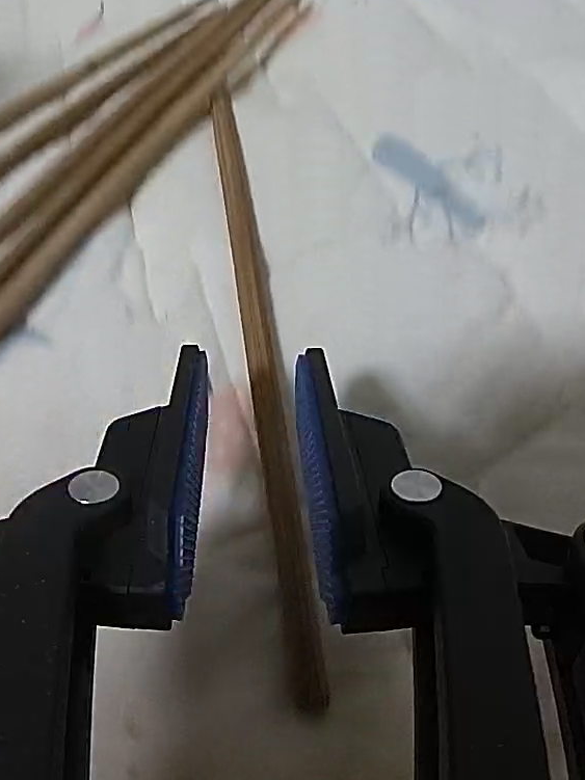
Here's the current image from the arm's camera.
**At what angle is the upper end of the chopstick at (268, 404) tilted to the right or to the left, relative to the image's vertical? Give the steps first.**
Ends: upper (223, 90); lower (314, 712)
Result: Left by 8°

